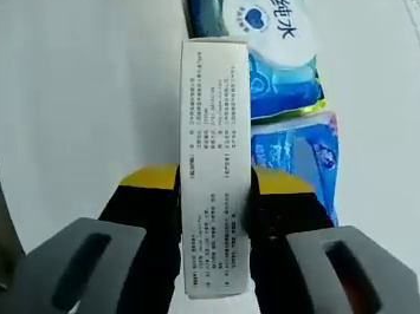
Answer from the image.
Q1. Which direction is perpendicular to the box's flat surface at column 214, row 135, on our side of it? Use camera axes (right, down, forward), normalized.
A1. [0.06, 0.12, -0.99]

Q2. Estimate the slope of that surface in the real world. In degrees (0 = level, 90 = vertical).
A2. 3°

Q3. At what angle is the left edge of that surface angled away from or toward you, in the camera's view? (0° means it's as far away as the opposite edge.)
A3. Toward me by 4°

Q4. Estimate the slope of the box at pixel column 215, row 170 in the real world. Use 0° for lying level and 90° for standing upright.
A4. 1°

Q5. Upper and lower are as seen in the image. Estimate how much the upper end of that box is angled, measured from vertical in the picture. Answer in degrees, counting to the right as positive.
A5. -1

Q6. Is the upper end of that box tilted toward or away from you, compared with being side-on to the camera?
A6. Toward me

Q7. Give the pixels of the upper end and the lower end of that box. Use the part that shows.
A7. column 214, row 39 and column 217, row 297

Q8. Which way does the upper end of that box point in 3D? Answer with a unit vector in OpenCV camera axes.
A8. [-0.01, -0.99, -0.14]

